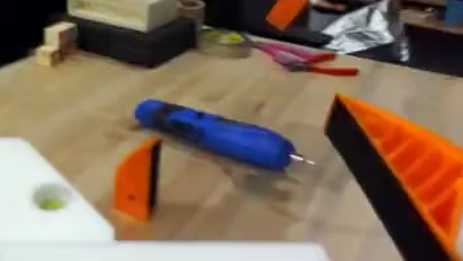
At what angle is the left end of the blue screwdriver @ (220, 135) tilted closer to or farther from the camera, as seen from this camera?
Farther by 21°.

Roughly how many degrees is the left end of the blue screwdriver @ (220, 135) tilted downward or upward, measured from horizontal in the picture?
Up by 18°.

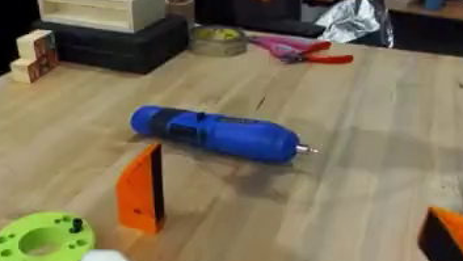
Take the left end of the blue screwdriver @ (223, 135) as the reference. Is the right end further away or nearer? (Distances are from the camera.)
Nearer.

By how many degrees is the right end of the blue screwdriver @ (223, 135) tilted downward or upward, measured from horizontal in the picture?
Down by 11°.

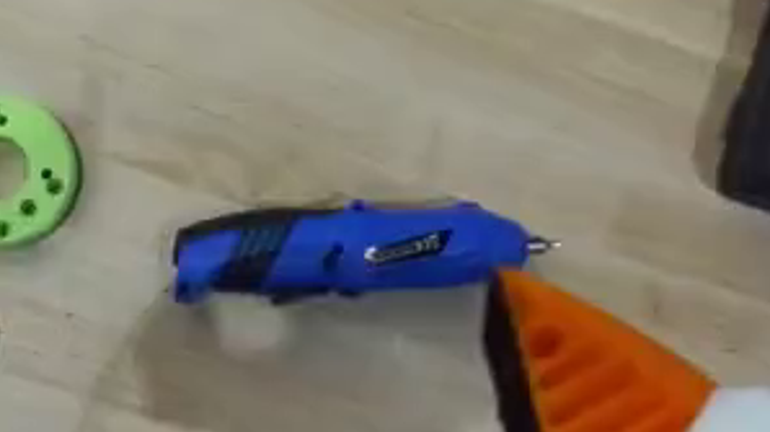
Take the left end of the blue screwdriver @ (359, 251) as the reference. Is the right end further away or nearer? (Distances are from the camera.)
Further away.

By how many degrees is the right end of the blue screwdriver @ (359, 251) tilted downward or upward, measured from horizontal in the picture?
Up by 3°.

